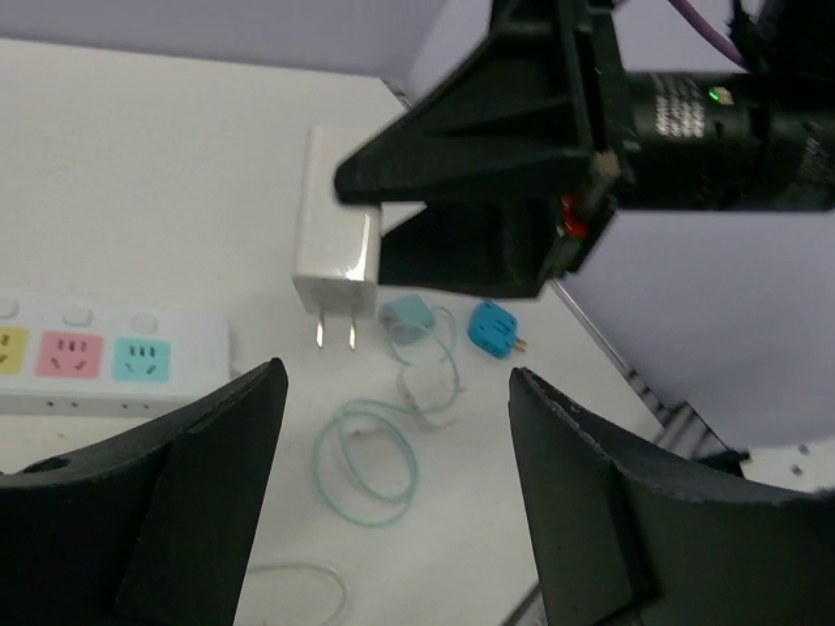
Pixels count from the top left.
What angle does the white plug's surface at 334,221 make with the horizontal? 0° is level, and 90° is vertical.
36°
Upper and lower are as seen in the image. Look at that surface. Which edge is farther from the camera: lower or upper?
Upper
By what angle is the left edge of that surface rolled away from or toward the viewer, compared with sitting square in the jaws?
7° toward
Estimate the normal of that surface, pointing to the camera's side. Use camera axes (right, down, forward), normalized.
[0.12, -0.18, -0.98]
